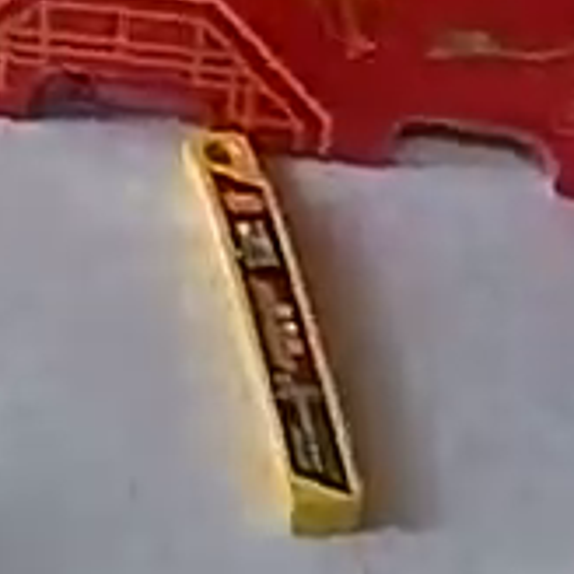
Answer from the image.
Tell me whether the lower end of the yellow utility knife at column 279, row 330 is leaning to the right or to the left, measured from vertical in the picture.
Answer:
To the right.
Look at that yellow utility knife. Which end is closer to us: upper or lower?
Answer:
The lower end.
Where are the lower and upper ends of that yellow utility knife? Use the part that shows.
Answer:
column 337, row 537 and column 214, row 125
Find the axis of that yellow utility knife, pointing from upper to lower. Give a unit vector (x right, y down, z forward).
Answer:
[0.23, 0.68, -0.70]
